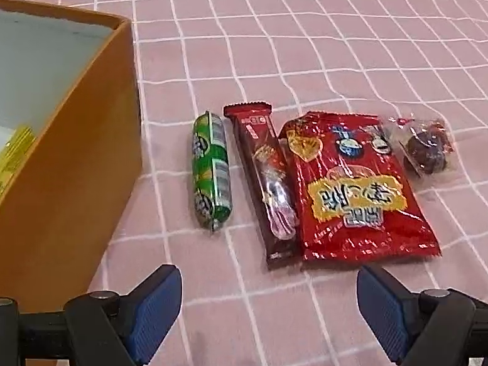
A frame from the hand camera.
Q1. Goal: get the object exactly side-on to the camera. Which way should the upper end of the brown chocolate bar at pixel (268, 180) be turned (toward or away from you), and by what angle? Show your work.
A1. Ends: upper (248, 100); lower (288, 260)
Axis, lower to upper (right, down, forward): x=-0.17, y=-0.81, z=0.57
Result: turn it 35 degrees toward me

